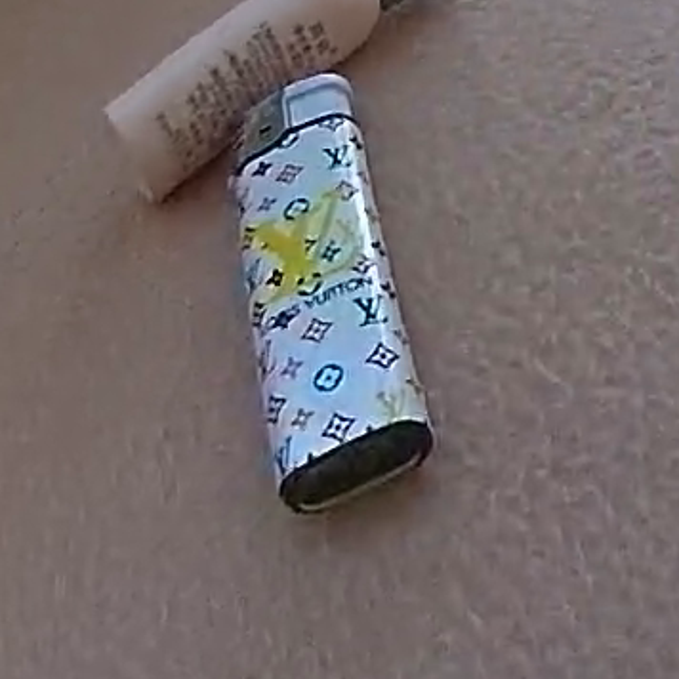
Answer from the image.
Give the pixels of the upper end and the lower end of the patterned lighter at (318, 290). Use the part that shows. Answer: (296, 79) and (356, 499)
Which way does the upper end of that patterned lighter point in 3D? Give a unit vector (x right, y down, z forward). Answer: x=-0.15, y=-0.71, z=0.69
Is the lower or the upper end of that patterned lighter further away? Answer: upper
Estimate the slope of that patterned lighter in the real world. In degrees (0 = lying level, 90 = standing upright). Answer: 0°
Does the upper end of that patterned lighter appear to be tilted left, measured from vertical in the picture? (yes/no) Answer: yes
